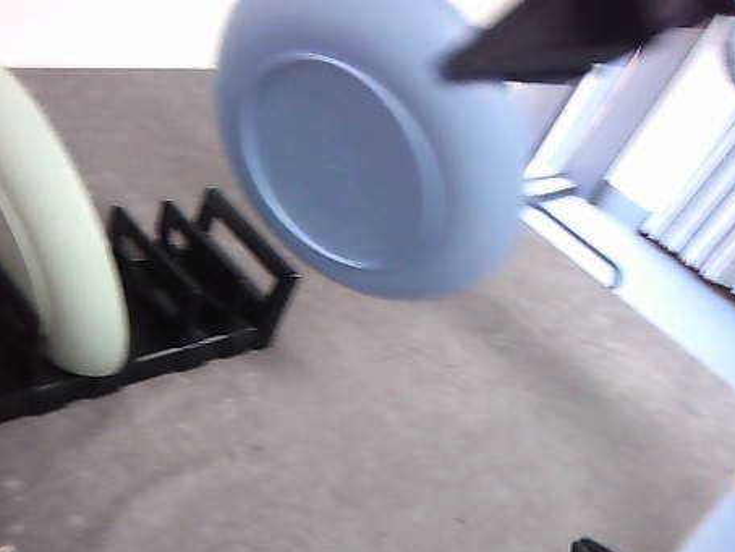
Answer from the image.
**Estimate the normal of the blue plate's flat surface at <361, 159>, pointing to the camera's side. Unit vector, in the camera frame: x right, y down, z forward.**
(-0.59, 0.56, -0.59)

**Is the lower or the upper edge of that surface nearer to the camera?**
The upper edge.

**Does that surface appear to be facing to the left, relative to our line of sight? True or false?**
True.

